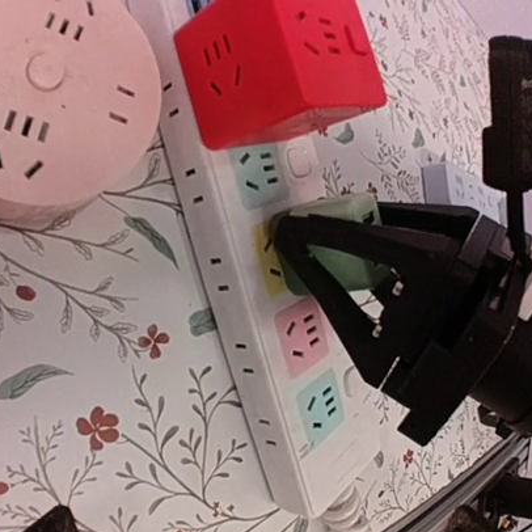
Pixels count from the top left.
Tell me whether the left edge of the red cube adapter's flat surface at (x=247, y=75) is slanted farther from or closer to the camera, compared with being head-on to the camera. farther
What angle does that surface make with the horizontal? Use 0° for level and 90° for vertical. 88 degrees
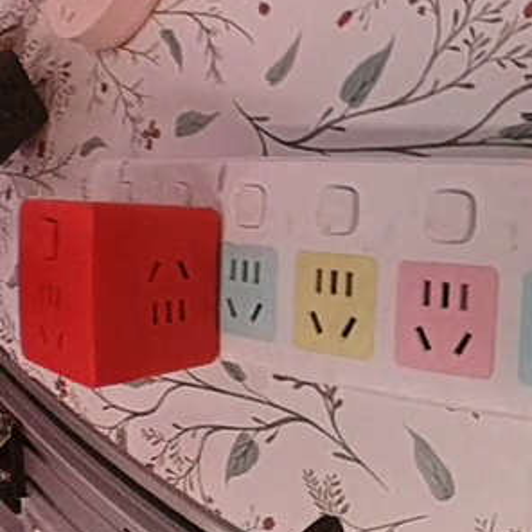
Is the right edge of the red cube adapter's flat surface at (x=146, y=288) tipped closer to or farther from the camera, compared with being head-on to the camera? farther
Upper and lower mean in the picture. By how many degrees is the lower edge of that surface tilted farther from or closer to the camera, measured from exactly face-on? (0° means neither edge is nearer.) farther by 7 degrees
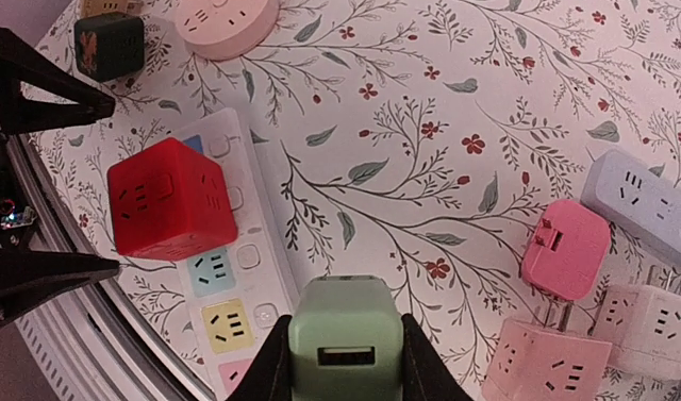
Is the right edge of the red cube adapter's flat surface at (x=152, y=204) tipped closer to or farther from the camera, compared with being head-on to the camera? closer
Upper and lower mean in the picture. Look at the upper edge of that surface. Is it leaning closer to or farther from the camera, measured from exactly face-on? farther
